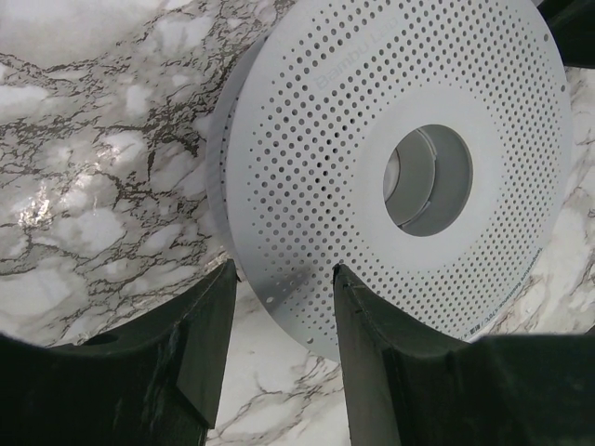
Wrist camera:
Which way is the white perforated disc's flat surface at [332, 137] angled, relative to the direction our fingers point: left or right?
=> right
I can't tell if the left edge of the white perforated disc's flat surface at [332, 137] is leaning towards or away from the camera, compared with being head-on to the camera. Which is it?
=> towards the camera
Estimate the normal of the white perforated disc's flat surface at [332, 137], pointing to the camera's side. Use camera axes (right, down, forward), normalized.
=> x=0.35, y=0.21, z=-0.91
